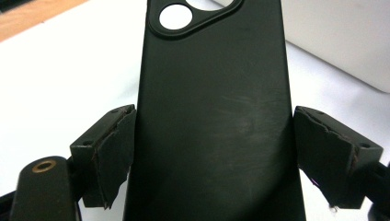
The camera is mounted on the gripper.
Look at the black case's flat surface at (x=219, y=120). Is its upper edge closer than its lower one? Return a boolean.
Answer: false
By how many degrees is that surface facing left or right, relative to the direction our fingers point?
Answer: 0°
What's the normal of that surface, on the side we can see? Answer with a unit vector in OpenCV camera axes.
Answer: x=0.00, y=-0.25, z=-0.97
